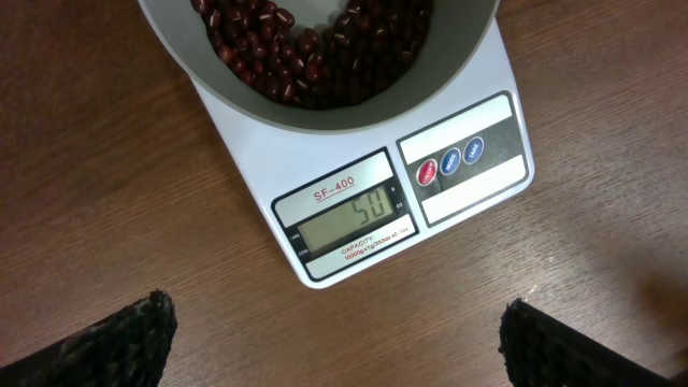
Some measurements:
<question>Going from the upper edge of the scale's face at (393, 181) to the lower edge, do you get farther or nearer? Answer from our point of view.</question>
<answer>Farther.</answer>
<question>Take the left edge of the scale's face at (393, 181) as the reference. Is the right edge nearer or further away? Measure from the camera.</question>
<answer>Further away.</answer>
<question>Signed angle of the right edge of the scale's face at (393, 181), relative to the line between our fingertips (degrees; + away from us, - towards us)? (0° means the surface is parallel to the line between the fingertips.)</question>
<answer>10</answer>
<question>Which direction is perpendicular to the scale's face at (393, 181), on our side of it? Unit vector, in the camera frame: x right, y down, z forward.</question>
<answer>(0.17, 0.28, -0.95)</answer>
